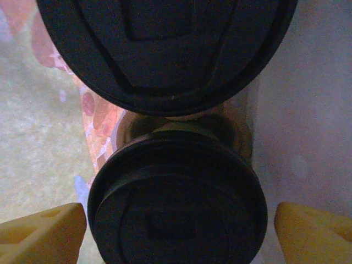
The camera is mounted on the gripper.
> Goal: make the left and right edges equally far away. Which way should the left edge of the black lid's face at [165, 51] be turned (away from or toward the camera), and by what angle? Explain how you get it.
Normal (right, down, forward): (-0.07, 0.40, -0.91)
Result: Turn it 6 deg toward the camera
